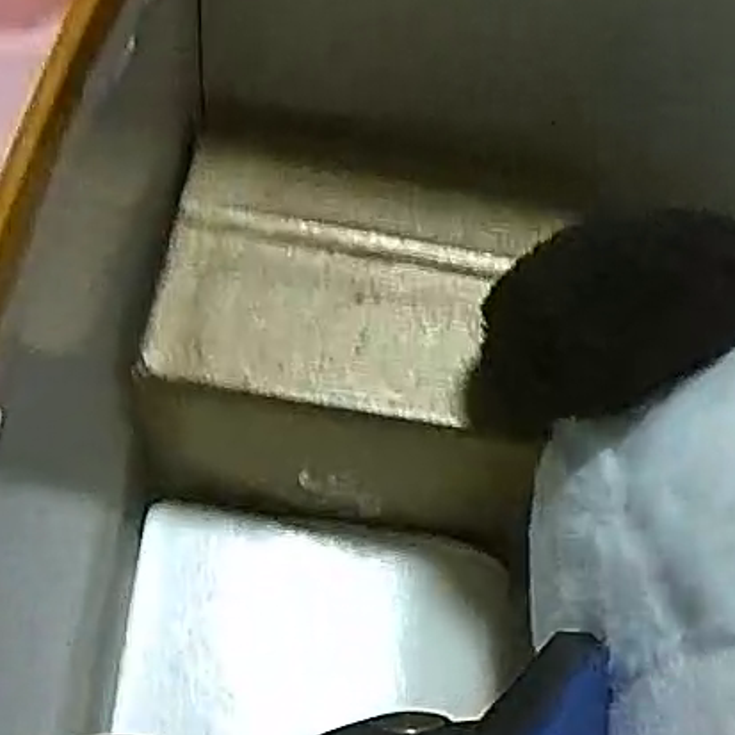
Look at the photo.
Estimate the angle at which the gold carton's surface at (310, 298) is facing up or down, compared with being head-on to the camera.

28 degrees up.

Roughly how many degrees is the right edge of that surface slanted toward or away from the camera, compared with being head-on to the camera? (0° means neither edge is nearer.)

2 degrees away.

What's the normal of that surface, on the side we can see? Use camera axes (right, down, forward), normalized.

x=0.07, y=-0.42, z=-0.90

